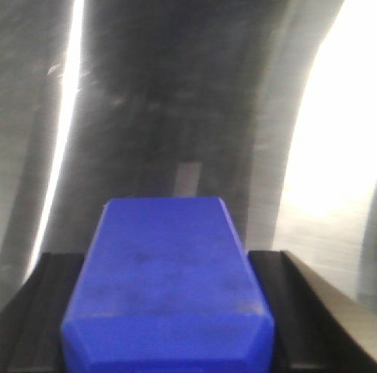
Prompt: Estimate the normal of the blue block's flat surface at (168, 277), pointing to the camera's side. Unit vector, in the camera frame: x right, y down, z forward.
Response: x=-0.03, y=-0.92, z=-0.40

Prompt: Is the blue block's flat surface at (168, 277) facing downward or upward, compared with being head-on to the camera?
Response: Up

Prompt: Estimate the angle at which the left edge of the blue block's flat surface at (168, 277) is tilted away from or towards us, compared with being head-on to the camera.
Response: Away by 4°

